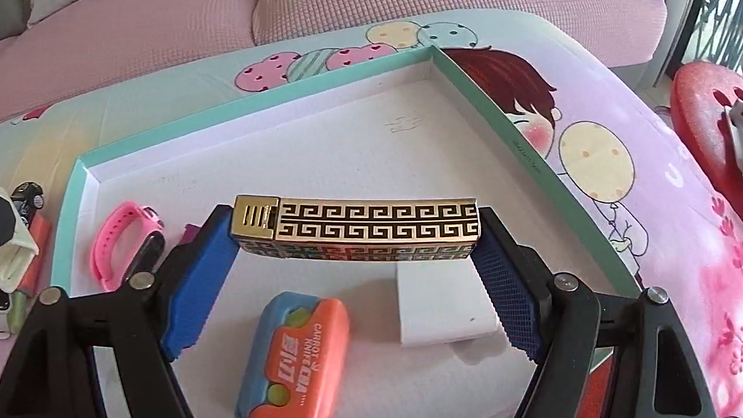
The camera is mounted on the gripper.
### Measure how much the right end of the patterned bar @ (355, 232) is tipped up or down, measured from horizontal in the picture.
Down by 2°.

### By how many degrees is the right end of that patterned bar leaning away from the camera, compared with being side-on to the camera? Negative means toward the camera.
-3

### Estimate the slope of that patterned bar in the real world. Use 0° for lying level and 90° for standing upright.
4°.

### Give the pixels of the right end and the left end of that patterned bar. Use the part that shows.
(480, 230) and (230, 223)

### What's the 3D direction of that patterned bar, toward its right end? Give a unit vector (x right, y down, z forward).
[1.00, 0.02, 0.00]

